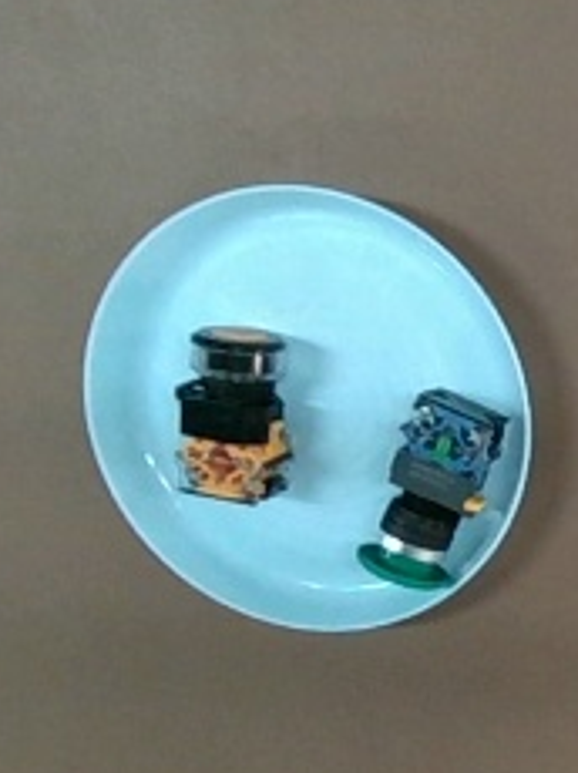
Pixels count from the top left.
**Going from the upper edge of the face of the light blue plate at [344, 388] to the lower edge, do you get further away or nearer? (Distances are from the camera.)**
further away

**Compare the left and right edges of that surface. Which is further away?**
left

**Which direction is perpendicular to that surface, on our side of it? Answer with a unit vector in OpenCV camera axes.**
x=-0.40, y=0.14, z=-0.91

